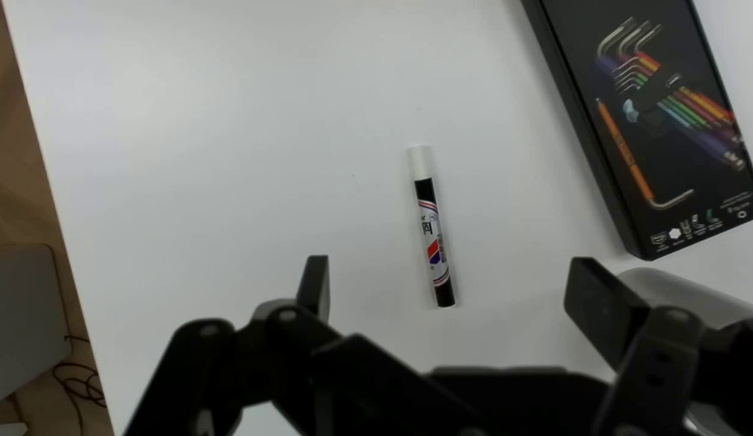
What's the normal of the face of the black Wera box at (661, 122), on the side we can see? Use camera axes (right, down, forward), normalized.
[-0.08, 0.17, -0.98]
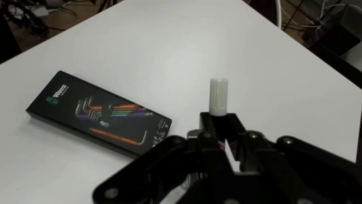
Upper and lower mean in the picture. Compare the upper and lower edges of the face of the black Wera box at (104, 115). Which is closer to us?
the lower edge
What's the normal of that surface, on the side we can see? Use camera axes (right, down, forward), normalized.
[0.30, -0.46, -0.84]
